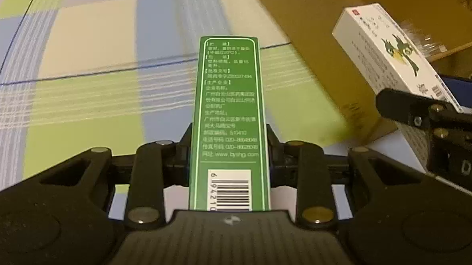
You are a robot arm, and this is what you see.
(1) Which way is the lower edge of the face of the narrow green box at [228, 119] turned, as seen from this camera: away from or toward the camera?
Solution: Toward
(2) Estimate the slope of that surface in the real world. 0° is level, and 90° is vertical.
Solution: 8°
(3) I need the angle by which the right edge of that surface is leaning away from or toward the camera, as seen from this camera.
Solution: 1° away
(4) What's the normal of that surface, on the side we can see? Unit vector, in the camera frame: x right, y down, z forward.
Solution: x=0.03, y=-0.43, z=-0.90
